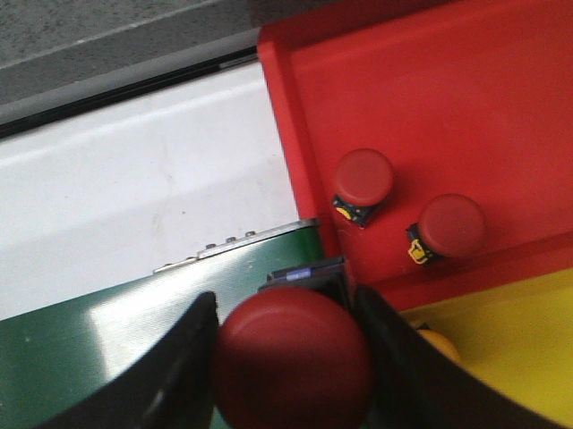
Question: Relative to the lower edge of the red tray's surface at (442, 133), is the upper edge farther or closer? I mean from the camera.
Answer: farther

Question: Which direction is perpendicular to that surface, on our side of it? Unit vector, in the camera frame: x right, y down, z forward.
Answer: x=-0.14, y=-0.22, z=-0.97

